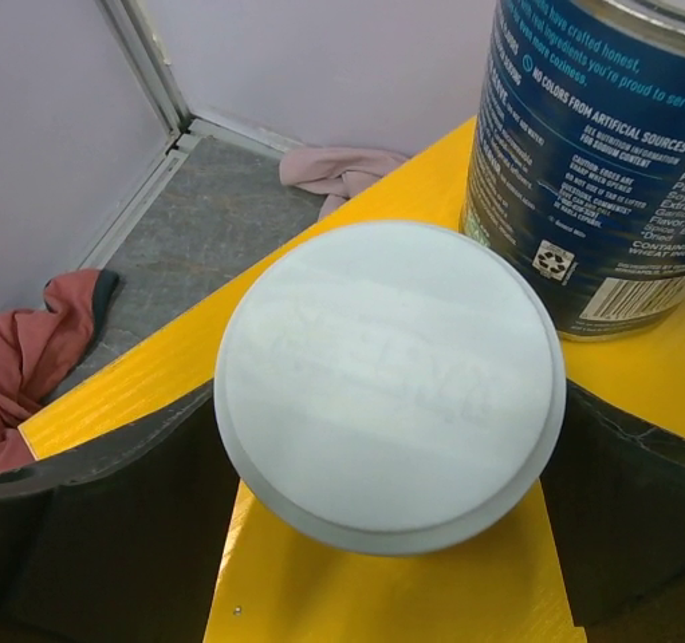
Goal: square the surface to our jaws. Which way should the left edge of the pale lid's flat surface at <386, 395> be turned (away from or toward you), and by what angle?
turn it toward me by 1 degree
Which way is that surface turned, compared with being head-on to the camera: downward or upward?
up
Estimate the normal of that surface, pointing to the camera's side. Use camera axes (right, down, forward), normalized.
[-0.11, -0.40, -0.91]
